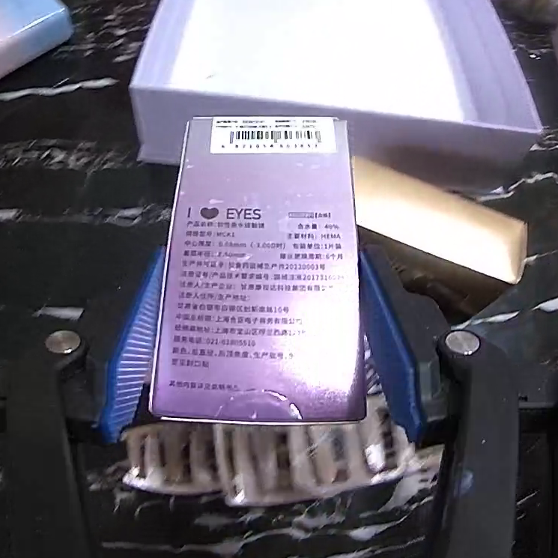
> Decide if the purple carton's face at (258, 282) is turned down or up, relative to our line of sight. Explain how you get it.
Normal (right, down, forward): [0.03, -0.34, -0.94]
Result: Up
